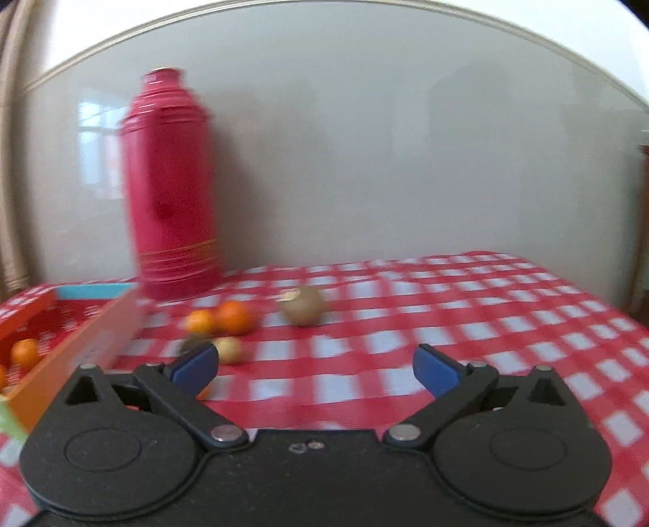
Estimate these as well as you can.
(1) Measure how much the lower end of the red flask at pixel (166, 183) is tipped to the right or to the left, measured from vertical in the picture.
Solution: right by 4°
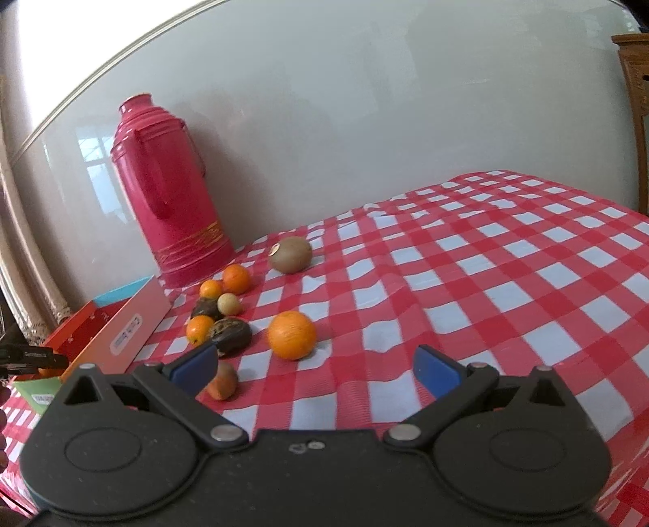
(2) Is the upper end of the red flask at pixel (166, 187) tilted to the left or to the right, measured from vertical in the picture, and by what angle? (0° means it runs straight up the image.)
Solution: left by 20°
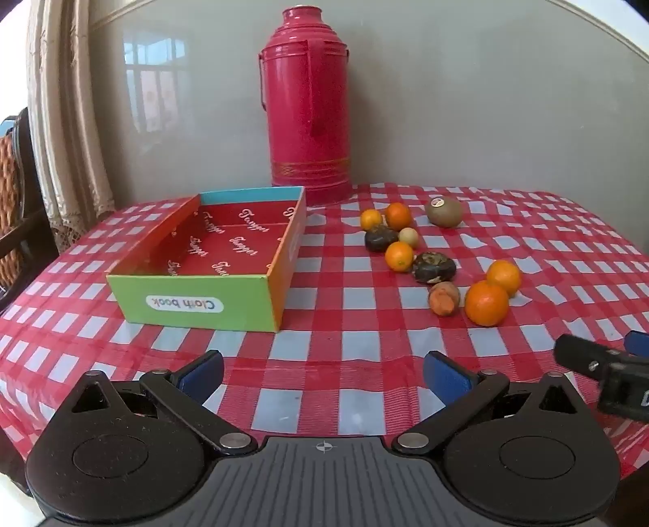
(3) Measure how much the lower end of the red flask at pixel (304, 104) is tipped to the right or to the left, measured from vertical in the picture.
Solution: right by 5°
